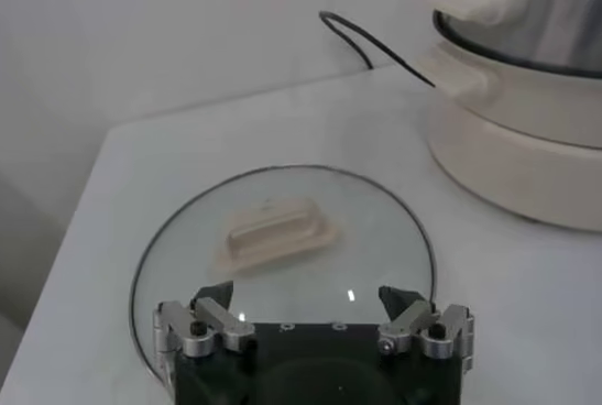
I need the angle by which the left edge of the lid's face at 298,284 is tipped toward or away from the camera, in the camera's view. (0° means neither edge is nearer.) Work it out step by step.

Normal (right, down, forward): (-0.11, -0.70, -0.70)
Result: away from the camera by 8 deg

